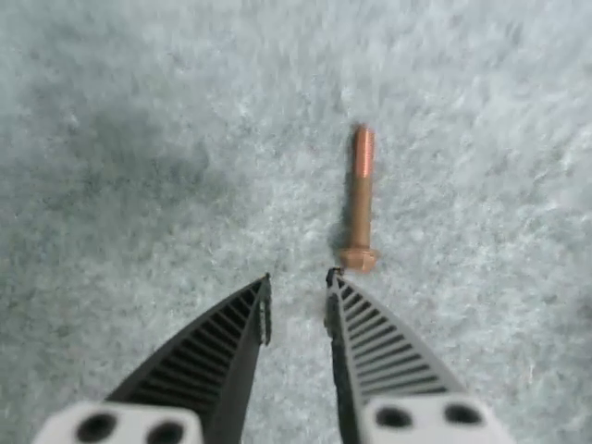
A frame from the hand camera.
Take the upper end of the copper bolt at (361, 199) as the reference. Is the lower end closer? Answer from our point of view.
Yes
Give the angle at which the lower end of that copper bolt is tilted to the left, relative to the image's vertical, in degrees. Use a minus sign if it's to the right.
3
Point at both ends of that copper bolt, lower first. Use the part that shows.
(358, 271) and (365, 125)
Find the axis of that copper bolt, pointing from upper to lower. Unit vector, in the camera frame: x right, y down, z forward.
x=-0.09, y=0.97, z=-0.23
